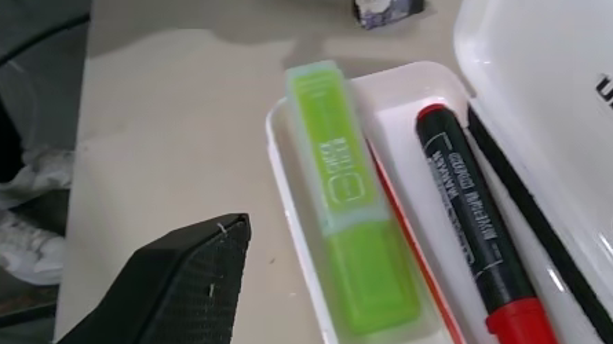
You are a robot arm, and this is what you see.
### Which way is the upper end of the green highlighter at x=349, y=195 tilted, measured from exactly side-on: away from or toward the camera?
Away from the camera

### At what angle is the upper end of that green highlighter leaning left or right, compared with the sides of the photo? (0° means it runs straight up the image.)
Left by 16 degrees

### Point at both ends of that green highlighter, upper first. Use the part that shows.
x=310, y=63 and x=387, y=327

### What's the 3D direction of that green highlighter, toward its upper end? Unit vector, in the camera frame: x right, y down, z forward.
(-0.21, -0.83, 0.51)

